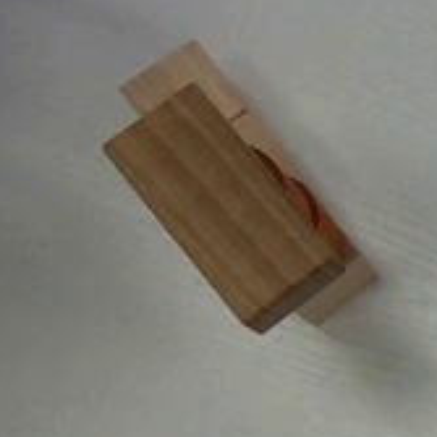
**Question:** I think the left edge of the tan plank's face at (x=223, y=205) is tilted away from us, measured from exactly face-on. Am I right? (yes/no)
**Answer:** yes

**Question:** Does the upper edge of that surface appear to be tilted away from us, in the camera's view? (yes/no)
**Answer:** yes

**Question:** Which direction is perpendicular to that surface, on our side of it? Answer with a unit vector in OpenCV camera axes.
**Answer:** (-0.34, -0.25, -0.91)

